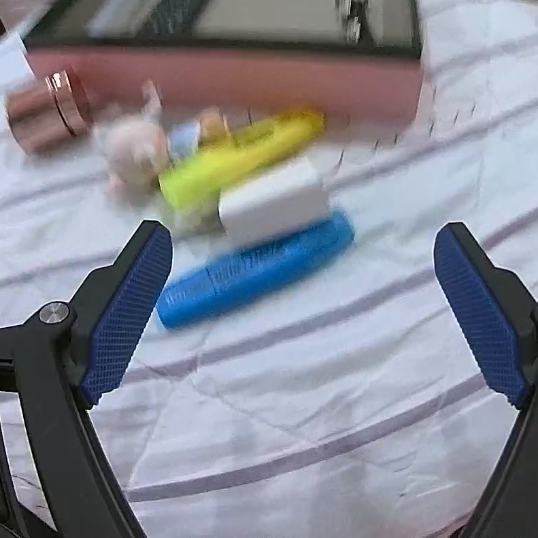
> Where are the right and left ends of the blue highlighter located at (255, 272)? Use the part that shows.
(352, 227) and (156, 312)
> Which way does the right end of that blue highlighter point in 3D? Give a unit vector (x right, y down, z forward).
(0.91, -0.41, 0.00)
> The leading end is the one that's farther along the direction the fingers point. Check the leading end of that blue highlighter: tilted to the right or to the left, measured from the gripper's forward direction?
To the right.
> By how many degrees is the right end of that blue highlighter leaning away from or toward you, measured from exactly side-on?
2 deg toward me.
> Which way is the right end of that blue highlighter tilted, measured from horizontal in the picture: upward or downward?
Upward.
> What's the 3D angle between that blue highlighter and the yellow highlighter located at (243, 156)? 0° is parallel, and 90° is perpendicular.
20 deg.
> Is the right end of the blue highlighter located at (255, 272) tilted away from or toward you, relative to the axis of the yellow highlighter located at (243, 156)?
Toward me.
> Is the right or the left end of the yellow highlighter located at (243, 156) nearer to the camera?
The left end.
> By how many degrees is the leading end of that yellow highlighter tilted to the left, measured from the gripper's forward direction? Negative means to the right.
-51
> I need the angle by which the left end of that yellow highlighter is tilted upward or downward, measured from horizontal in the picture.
29 deg downward.
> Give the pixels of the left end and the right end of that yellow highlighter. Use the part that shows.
(166, 199) and (321, 112)
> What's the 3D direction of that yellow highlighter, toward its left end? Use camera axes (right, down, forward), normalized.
(-0.78, 0.56, -0.29)
